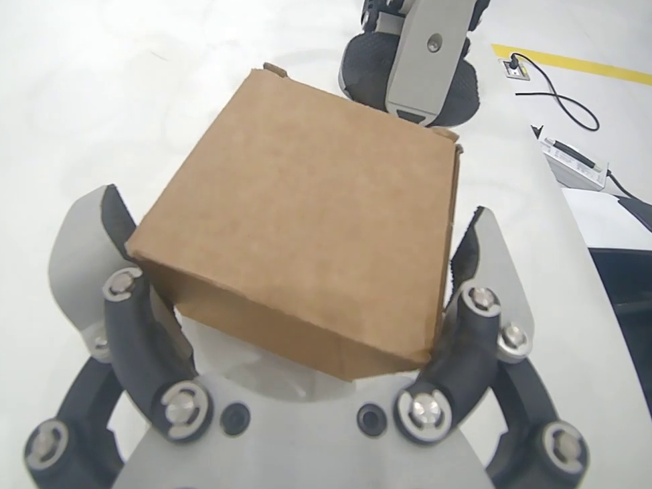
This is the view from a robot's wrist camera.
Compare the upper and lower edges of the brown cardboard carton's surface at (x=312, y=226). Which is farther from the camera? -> upper
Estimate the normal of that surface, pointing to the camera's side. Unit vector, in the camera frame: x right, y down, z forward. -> (0.20, -0.41, -0.89)
